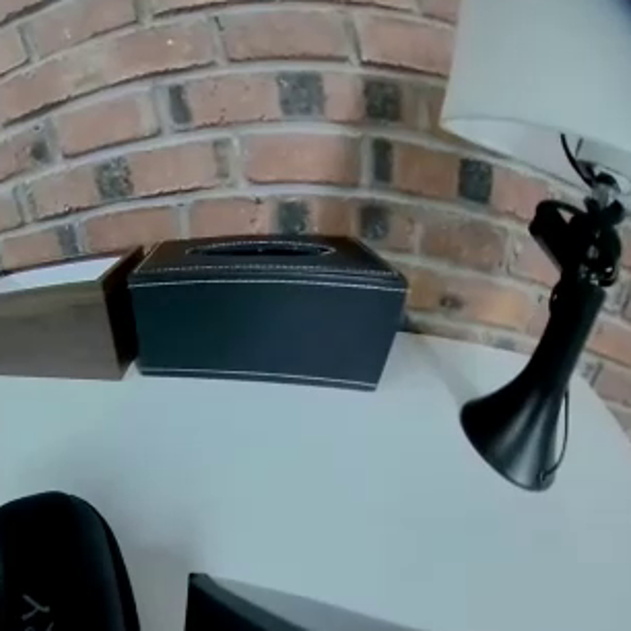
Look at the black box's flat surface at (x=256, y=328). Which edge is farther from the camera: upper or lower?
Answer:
The lower edge.
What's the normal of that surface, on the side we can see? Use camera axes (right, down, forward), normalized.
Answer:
[0.17, 0.43, -0.89]
